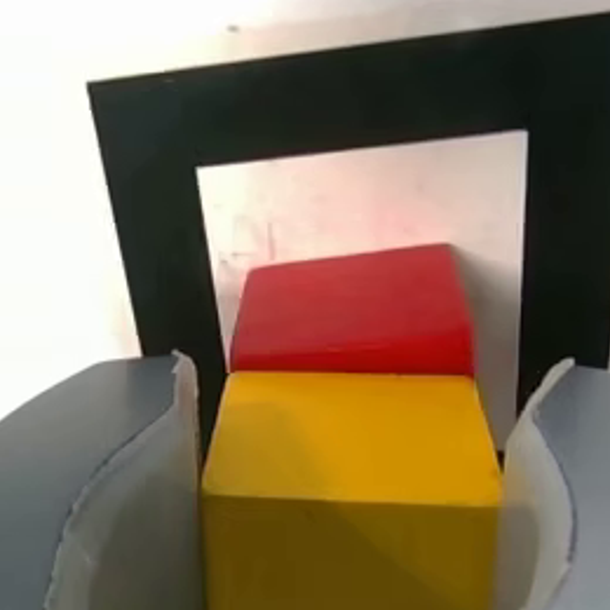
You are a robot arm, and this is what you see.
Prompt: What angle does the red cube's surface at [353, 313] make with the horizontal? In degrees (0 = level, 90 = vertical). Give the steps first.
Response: Normal (right, down, forward): [-0.10, -0.93, -0.37]
Up: [-0.02, 0.43, -0.90]
Result: 87 degrees

